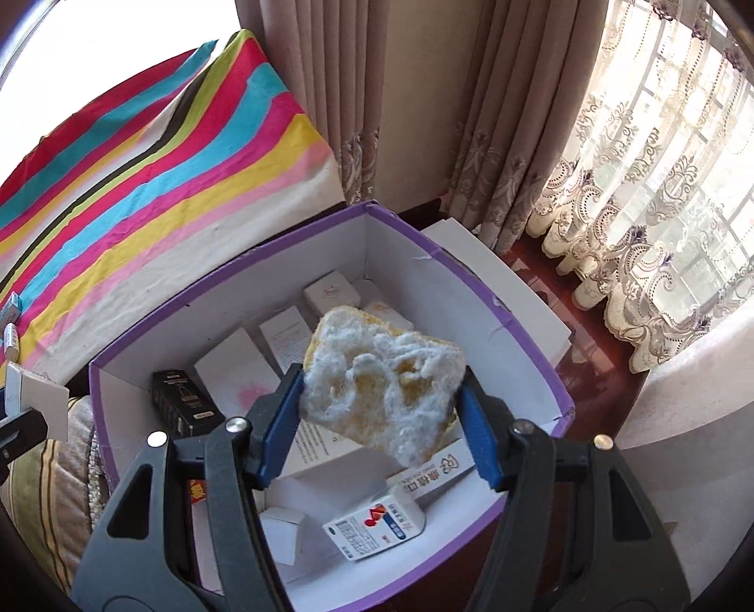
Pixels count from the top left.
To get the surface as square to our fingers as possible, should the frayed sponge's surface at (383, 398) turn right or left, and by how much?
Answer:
Turn it right by 4°
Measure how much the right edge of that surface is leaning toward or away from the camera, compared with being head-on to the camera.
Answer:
Toward by 2°
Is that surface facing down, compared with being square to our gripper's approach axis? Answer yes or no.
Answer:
No
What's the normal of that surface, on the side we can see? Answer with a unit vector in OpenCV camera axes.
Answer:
[-0.06, -0.37, -0.93]
